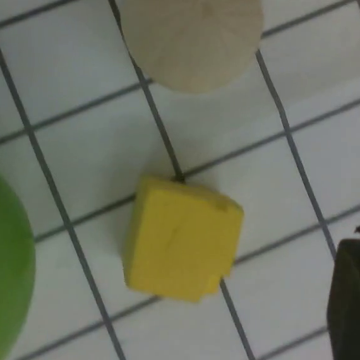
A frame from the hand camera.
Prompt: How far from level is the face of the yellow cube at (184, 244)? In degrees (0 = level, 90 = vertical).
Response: 3°

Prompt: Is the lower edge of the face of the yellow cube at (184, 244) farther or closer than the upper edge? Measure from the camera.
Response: farther

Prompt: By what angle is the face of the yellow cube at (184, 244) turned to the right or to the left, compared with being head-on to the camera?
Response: 8° right

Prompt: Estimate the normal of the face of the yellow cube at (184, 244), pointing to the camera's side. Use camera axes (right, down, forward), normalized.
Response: (0.13, 0.11, -0.99)

